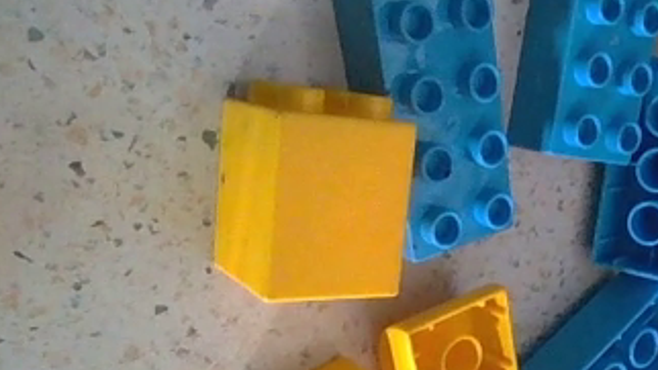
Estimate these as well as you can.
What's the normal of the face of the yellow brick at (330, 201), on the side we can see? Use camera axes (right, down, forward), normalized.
x=0.43, y=0.14, z=-0.89
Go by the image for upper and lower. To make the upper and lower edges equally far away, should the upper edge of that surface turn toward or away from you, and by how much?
turn it 10 degrees away from me
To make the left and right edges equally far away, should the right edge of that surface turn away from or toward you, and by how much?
turn it 26 degrees toward me
